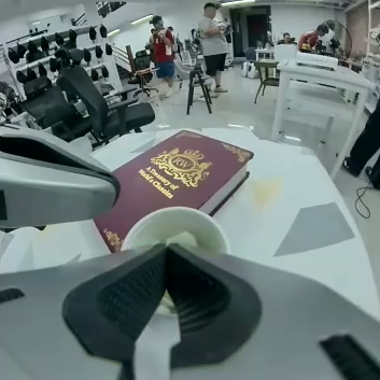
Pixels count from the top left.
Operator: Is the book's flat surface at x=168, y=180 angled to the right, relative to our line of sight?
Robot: no
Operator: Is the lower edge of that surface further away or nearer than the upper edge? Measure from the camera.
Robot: nearer
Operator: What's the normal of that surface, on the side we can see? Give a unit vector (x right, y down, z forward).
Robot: x=-0.12, y=-0.65, z=-0.75
